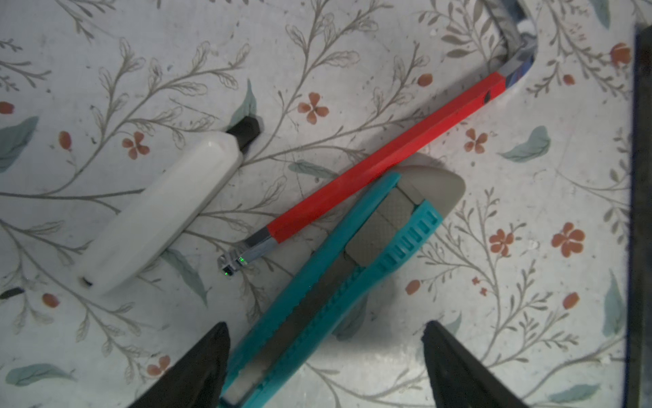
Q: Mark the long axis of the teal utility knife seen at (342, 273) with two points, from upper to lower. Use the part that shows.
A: (443, 163) and (219, 406)
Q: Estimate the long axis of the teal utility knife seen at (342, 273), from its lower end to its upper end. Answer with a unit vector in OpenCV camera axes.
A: [0.69, -0.72, -0.04]
